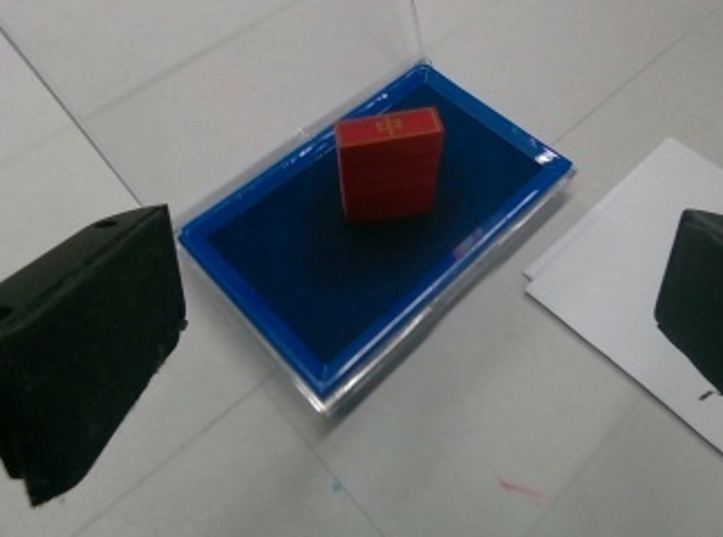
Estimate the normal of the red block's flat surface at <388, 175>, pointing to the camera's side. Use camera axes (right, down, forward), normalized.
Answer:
(0.16, 0.86, -0.49)
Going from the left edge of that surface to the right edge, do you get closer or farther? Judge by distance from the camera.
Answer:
farther
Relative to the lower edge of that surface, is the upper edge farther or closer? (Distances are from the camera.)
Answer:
closer
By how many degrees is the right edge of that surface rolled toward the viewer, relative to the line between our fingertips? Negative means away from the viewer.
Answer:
-11
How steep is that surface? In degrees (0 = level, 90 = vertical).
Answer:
89°
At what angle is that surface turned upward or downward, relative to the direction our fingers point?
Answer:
43° down
